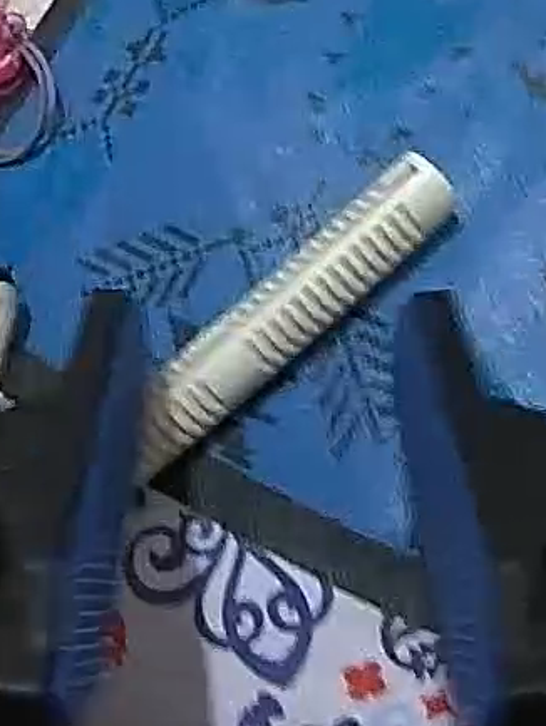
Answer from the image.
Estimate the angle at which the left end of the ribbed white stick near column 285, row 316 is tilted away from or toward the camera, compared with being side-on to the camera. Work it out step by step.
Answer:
Ends: left column 126, row 454; right column 440, row 173
Axis, right to left (right, down, forward): (-0.74, 0.67, 0.03)
Result: 0 degrees
